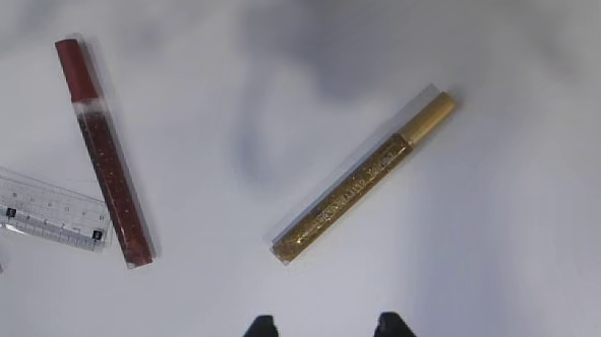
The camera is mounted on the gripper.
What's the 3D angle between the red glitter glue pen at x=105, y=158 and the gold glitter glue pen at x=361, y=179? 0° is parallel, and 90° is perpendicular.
61°
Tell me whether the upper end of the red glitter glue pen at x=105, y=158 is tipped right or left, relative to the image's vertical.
left
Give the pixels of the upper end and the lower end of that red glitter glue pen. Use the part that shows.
x=66, y=39 and x=141, y=265
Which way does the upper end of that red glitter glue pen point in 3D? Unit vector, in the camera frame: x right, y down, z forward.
(-0.25, -0.97, -0.05)
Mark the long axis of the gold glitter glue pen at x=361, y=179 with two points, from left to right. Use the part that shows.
x=276, y=255 and x=451, y=98
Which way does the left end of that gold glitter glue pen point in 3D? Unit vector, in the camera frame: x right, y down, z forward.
(-0.72, 0.67, 0.15)
